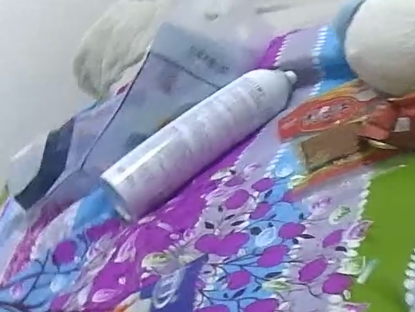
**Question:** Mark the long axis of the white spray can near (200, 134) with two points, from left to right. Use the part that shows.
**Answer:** (113, 205) and (292, 71)

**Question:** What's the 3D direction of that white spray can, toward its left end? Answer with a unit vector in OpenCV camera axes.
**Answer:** [-0.73, 0.56, -0.40]

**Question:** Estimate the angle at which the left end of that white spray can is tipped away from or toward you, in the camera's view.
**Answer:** 25 deg toward me

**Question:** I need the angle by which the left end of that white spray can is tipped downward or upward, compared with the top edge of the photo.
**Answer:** 37 deg downward

